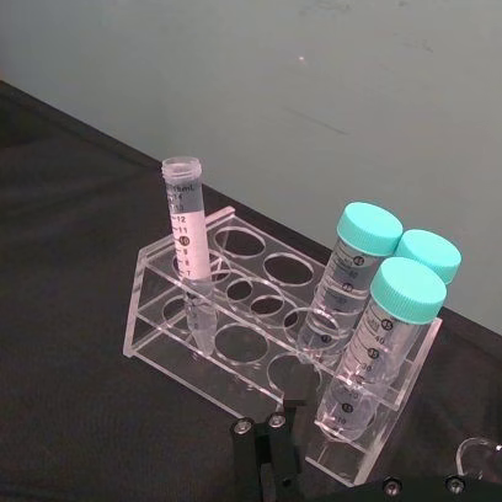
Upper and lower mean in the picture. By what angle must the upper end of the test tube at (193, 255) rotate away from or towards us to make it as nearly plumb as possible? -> turn it 18 degrees towards us
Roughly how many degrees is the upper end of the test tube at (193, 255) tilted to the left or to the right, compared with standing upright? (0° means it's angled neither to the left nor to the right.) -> 11 degrees left
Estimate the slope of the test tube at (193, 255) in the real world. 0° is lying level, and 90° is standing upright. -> 69 degrees
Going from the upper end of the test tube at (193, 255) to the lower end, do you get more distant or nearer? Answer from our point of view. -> more distant
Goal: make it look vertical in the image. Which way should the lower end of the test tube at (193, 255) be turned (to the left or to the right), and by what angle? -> turn it 7 degrees left
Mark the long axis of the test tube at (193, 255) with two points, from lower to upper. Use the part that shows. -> (205, 355) and (180, 157)
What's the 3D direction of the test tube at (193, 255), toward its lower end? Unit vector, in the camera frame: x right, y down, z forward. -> (0.07, 0.87, 0.48)
